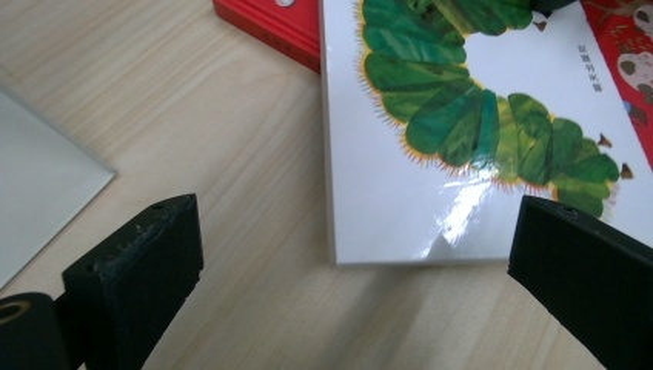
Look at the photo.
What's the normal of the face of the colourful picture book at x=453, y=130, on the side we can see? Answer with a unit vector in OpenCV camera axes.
x=0.13, y=-0.34, z=-0.93
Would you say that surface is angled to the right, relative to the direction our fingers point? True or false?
true
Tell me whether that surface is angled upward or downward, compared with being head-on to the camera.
up
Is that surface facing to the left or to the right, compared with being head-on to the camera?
right
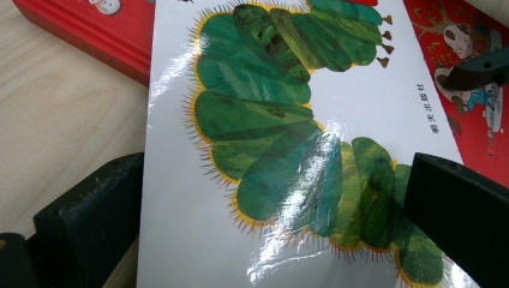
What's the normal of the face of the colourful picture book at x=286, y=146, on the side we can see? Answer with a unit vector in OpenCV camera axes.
x=0.24, y=-0.35, z=-0.91
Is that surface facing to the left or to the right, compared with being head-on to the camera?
right
